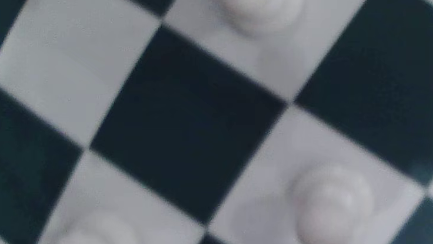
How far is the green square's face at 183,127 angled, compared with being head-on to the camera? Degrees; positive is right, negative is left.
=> -16
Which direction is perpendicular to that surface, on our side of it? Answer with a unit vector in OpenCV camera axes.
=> [-0.23, 0.11, -0.97]
